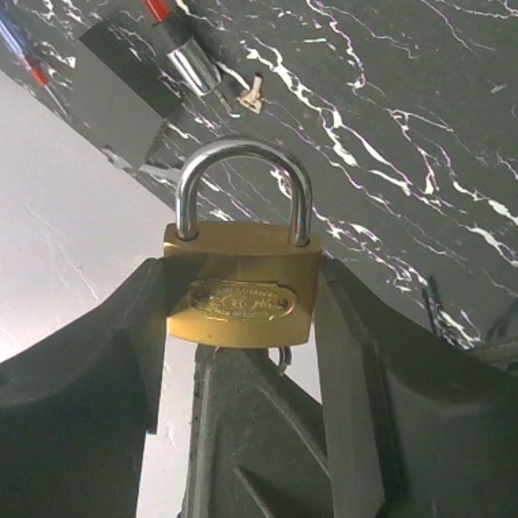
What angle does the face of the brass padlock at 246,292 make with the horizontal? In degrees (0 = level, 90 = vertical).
50°

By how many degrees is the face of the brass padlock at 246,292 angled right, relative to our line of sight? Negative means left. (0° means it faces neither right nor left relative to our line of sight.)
-1

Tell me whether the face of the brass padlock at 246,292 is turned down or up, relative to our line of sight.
Down

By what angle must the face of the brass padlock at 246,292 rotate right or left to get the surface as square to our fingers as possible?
Turn it 2° right

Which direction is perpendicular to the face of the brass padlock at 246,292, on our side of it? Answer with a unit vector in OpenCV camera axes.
[0.00, 0.50, -0.87]

